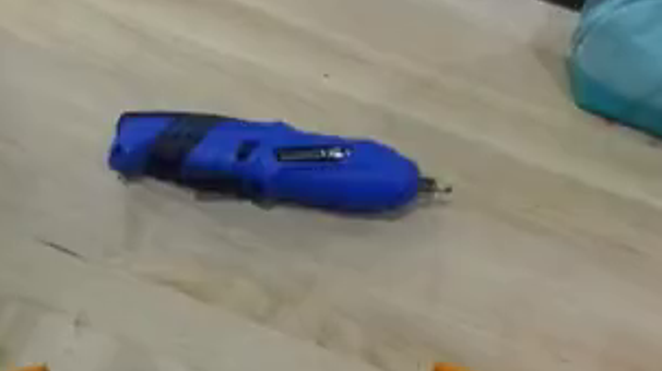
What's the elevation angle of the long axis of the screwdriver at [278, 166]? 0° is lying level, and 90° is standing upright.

1 degree

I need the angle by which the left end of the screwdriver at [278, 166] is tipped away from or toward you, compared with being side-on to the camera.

1 degree toward

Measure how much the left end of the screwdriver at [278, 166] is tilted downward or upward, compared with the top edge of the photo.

9 degrees up

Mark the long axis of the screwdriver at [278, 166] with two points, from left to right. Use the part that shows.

[111, 138] and [448, 194]

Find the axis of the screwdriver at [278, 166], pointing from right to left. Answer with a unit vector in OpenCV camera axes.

x=-0.98, y=-0.17, z=-0.08

